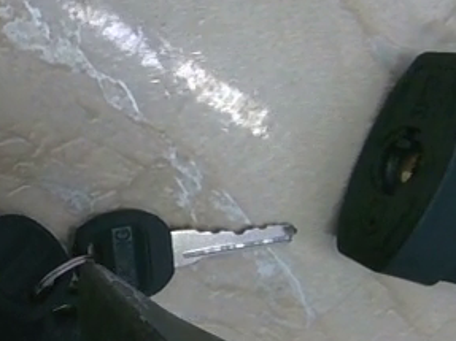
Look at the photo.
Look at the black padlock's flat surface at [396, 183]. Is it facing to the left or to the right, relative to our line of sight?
Left
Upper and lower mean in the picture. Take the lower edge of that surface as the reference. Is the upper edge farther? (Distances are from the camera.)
Yes
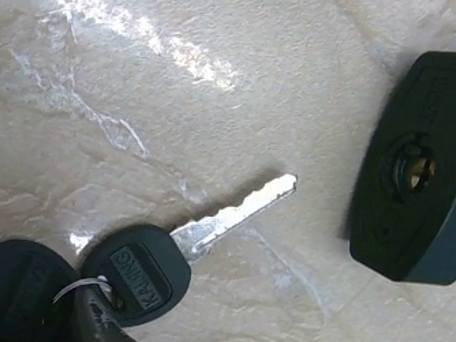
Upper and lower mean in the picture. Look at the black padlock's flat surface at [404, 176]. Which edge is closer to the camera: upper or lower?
Lower
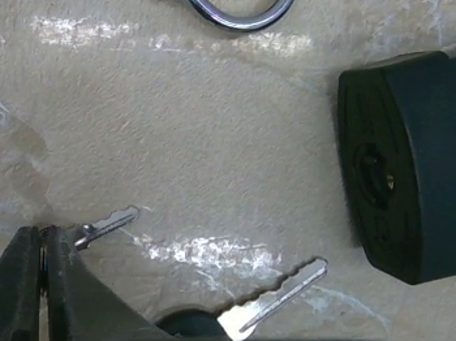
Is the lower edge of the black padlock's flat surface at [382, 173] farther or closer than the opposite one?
Farther
